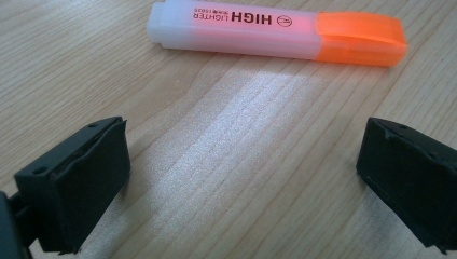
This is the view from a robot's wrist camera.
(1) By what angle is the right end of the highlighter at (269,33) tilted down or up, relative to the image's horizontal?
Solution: 4 degrees down
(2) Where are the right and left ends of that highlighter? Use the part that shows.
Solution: (408,43) and (147,25)
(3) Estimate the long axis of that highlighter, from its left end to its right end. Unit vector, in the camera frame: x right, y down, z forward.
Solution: [1.00, 0.07, 0.01]
